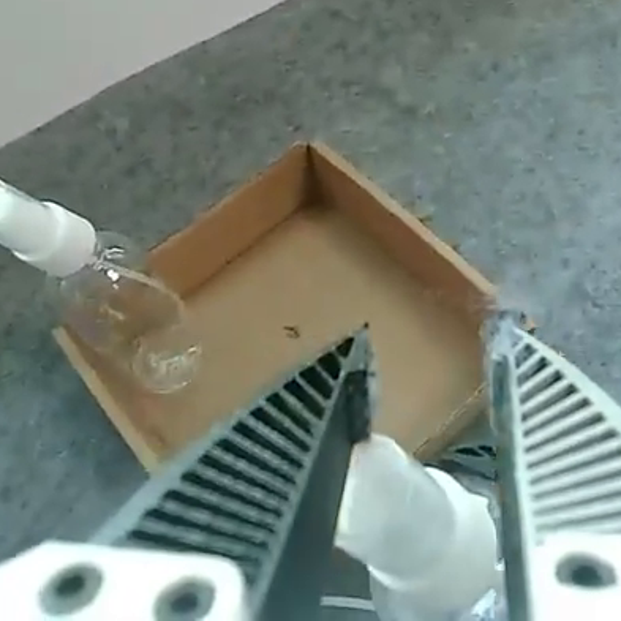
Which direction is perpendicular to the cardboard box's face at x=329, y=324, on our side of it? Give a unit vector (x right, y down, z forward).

(-0.19, -0.45, -0.87)

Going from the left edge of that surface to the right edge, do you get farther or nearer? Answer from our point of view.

nearer

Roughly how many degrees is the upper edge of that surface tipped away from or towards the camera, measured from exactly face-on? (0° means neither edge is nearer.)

away by 26 degrees

